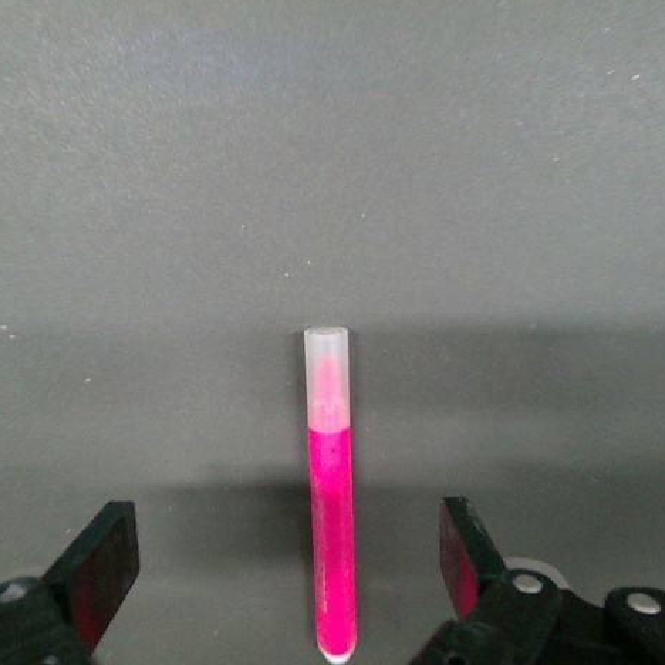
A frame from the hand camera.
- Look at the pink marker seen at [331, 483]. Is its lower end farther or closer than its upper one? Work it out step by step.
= Ends: lower [336, 663]; upper [326, 328]
Axis, upper to lower (right, down, forward): x=0.03, y=0.98, z=0.18
Result: farther
